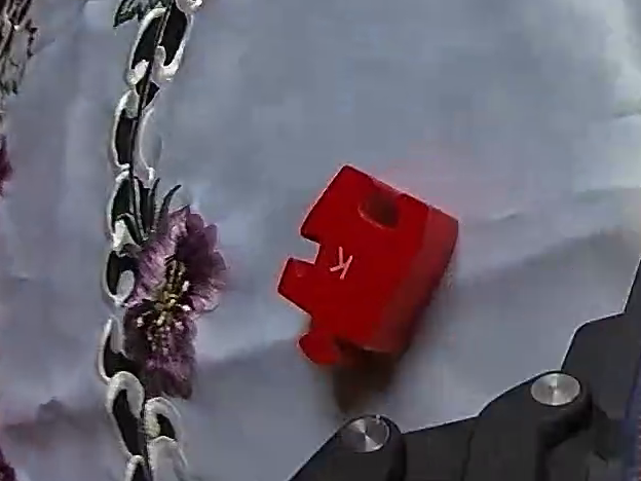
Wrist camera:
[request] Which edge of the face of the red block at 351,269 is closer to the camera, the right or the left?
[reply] The right edge.
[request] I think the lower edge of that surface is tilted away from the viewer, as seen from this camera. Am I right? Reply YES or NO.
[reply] NO
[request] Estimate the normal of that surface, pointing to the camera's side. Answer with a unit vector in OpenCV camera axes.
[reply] (-0.61, -0.20, -0.77)
